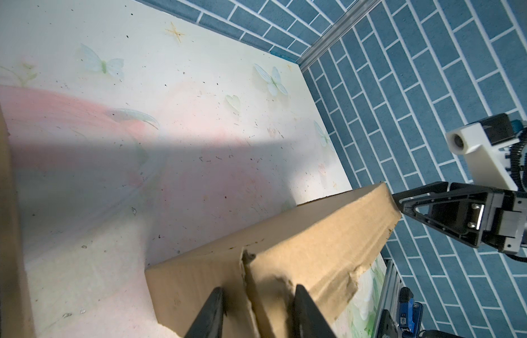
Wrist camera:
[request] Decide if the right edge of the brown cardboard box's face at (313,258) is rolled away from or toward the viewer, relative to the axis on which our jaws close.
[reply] away
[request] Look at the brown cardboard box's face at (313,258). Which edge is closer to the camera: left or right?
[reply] the left edge
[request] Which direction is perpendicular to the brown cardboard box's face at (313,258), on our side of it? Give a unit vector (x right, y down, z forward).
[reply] [0.69, -0.33, -0.65]
